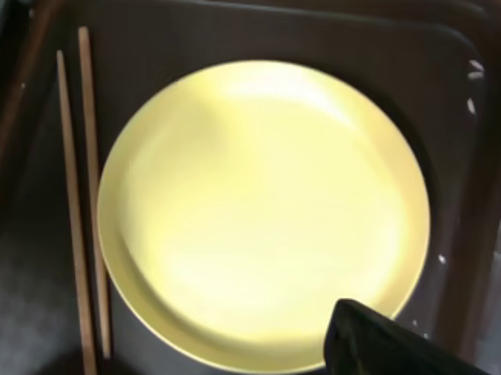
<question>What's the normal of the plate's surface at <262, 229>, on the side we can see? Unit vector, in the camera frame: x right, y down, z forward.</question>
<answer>(-0.07, -0.18, -0.98)</answer>
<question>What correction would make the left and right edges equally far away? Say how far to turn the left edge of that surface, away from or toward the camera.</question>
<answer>Turn it 3 deg toward the camera</answer>
